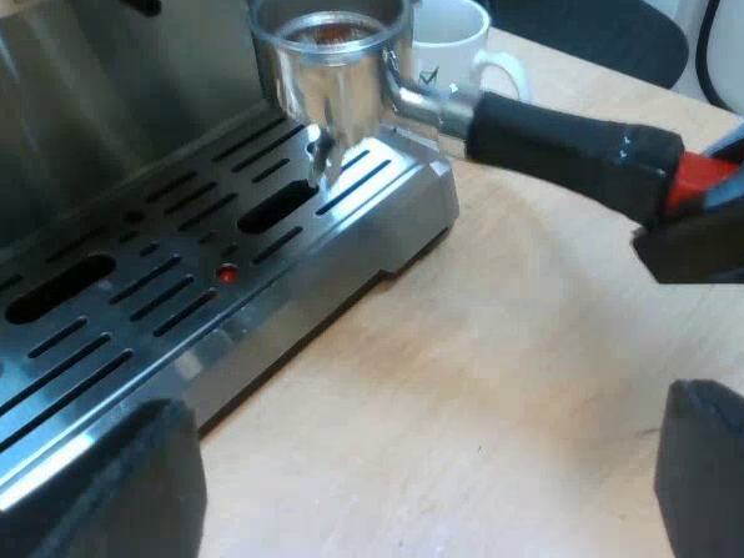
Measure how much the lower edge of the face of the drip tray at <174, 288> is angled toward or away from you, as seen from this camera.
45 degrees toward
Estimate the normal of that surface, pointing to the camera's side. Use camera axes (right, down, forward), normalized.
(0.01, -0.71, -0.70)
